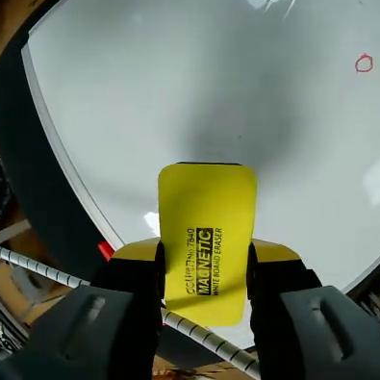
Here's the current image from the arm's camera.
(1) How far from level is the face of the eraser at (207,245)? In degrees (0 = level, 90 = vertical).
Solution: 5 degrees
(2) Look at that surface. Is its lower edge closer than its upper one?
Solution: no
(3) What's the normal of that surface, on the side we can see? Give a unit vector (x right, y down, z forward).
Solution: (-0.07, 0.16, -0.99)
